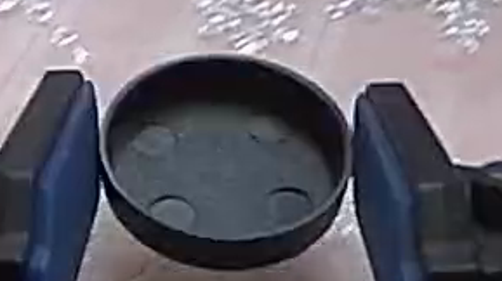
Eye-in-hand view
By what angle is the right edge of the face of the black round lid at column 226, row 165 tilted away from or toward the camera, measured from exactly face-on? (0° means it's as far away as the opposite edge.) away by 4 degrees
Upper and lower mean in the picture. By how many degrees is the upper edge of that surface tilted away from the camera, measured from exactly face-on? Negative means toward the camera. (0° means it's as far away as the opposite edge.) 0
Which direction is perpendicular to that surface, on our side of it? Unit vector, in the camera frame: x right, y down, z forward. x=0.10, y=-0.02, z=-1.00
